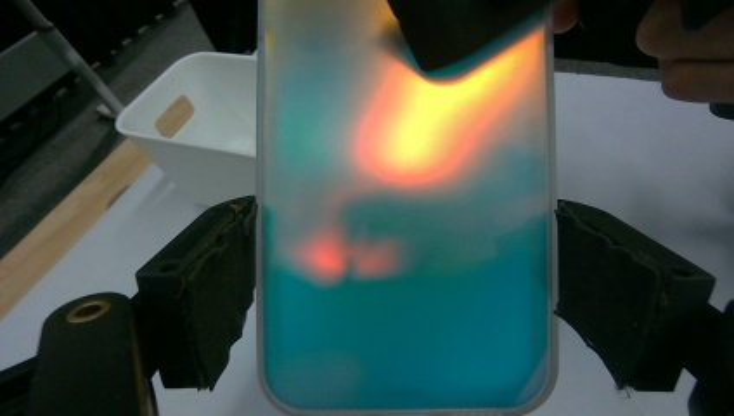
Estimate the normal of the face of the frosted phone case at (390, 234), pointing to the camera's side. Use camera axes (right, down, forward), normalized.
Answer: x=-0.03, y=-0.13, z=-0.99
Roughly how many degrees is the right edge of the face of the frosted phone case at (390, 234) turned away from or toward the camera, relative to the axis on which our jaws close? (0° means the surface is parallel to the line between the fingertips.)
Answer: 2 deg toward
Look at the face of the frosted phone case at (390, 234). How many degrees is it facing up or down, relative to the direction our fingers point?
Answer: 25 deg up
